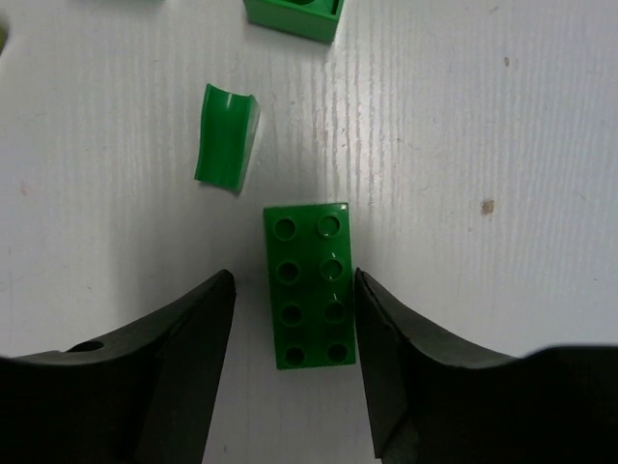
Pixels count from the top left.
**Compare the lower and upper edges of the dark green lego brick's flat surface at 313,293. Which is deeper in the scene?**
Lower

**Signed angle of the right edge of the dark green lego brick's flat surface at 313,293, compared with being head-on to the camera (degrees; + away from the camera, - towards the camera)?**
-1

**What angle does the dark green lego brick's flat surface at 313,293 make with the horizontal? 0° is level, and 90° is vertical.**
3 degrees

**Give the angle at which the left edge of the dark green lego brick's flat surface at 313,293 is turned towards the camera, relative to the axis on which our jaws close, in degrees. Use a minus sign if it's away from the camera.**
-1

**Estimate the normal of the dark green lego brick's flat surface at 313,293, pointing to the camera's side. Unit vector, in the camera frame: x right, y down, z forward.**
x=-0.02, y=0.10, z=-1.00

